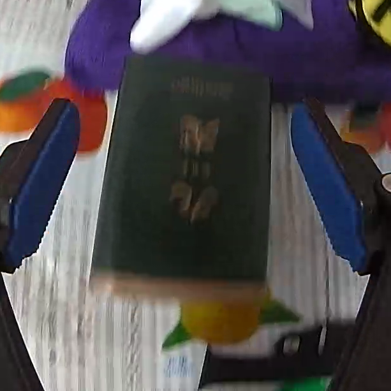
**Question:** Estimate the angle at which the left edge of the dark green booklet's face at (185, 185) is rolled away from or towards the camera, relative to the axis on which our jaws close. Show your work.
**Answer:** Normal (right, down, forward): [0.20, -0.12, -0.97]
Line between the fingertips: [1.00, -0.01, 0.04]
Result: 10 degrees towards.

